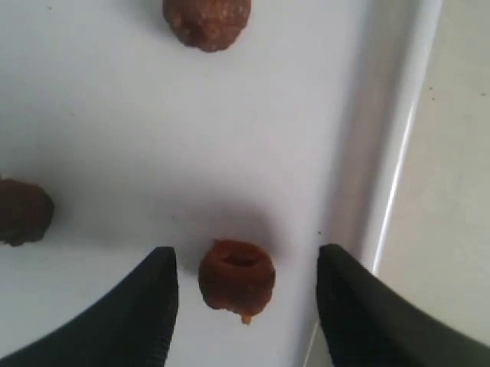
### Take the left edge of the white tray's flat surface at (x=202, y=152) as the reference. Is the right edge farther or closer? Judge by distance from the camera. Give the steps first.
Normal (right, down, forward): [-0.07, 0.22, -0.97]
Result: closer

